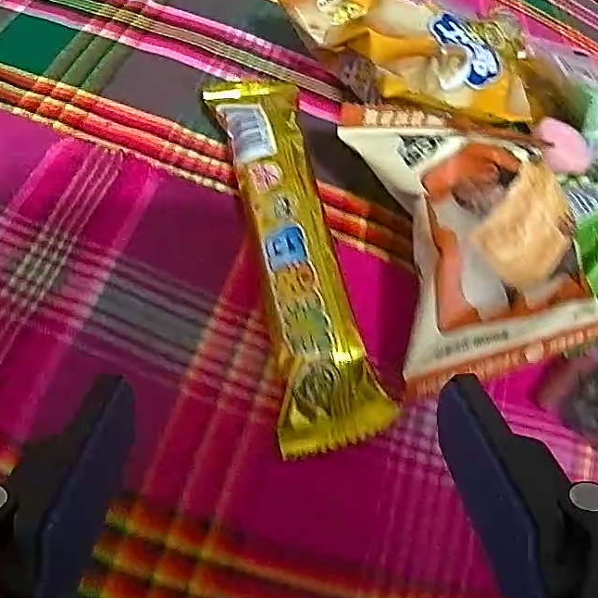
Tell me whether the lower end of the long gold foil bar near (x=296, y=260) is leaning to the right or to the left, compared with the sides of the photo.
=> Right.
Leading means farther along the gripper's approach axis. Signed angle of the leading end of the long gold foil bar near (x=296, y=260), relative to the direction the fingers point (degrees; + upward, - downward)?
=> 48
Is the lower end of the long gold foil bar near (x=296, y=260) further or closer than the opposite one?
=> Closer.
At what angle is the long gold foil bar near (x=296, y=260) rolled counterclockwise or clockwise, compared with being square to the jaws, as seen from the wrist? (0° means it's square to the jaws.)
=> CCW by 16°.
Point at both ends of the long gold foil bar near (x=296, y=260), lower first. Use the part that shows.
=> (x=343, y=448) and (x=249, y=72)
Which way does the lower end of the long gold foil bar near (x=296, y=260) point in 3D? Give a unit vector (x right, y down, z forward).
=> x=0.22, y=0.91, z=-0.34
